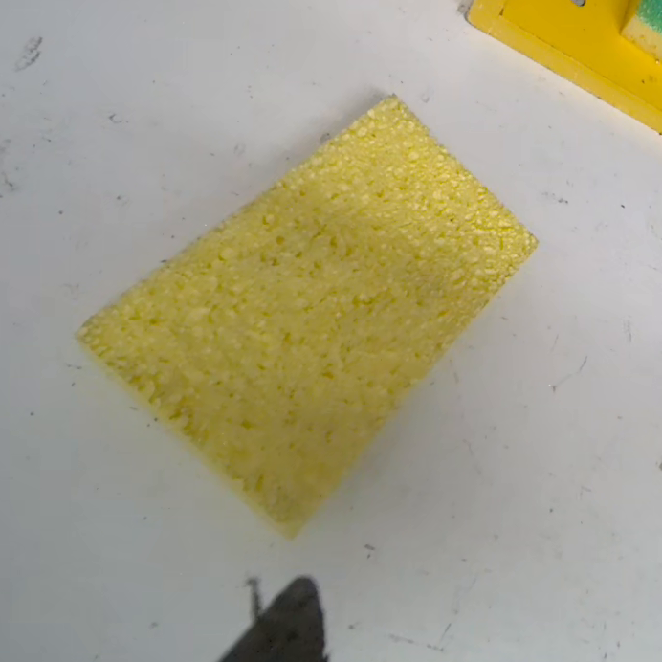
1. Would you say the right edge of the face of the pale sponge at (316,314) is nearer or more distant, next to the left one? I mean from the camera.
more distant
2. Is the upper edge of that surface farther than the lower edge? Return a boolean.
true
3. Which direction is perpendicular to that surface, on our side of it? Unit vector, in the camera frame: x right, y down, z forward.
x=0.16, y=-0.28, z=-0.95
